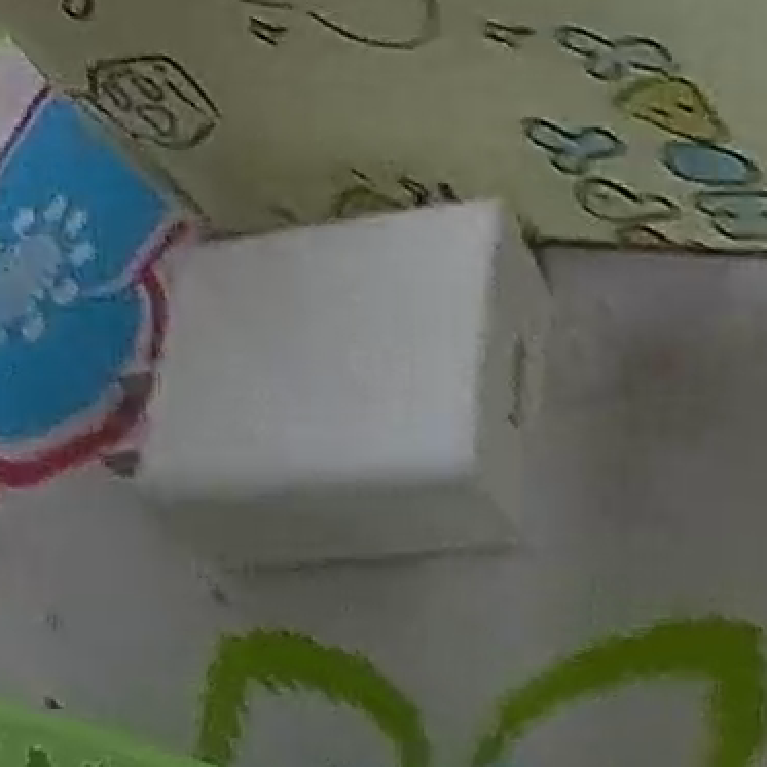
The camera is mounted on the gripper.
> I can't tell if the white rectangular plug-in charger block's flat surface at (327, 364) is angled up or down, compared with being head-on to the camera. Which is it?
Up.
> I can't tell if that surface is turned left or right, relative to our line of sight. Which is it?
Left.
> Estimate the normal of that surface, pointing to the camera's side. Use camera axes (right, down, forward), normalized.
[-0.39, -0.47, -0.79]
